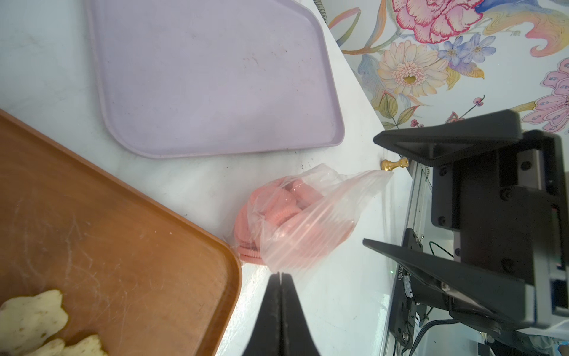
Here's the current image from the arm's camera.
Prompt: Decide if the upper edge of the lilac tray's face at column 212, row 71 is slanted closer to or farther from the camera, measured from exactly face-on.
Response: Farther

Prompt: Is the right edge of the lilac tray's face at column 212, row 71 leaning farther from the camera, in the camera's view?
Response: Yes

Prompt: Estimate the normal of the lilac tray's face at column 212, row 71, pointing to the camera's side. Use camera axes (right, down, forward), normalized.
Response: x=0.62, y=-0.17, z=-0.77

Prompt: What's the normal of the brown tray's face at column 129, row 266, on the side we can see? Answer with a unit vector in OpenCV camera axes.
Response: x=0.61, y=-0.15, z=-0.77

